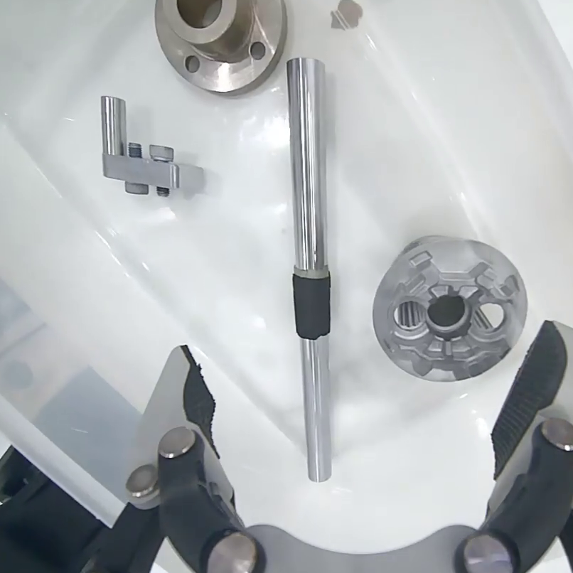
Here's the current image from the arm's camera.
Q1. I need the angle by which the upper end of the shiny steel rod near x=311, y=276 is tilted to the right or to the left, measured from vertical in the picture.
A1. To the left by 2°.

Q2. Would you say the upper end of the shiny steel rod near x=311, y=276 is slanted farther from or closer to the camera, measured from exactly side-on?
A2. Closer to the camera.

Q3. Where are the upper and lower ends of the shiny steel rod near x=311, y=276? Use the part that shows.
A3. x=304, y=58 and x=319, y=481

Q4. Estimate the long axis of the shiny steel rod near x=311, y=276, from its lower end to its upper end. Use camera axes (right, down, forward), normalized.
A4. (-0.06, -0.94, -0.34)

